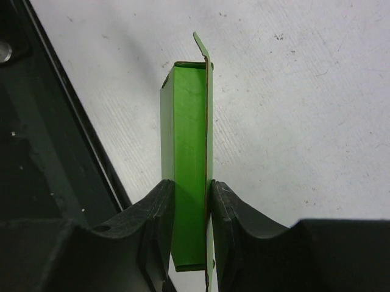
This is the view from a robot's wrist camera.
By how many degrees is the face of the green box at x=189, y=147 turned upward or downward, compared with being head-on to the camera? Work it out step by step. Normal (right, down, forward): [0.01, 0.00, -1.00]
Result: 0 deg
